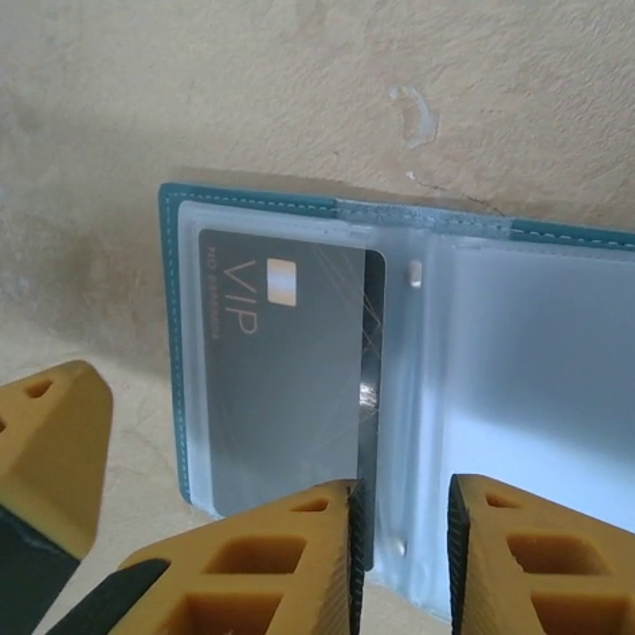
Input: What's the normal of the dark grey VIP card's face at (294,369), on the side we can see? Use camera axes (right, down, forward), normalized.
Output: x=-0.53, y=0.27, z=-0.80
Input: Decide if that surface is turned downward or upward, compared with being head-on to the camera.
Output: down
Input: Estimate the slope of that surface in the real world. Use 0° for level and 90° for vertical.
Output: 8 deg
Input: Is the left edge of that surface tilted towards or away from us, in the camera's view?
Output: away
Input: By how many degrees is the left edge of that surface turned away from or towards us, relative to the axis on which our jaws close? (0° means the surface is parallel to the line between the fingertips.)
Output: away by 22 deg
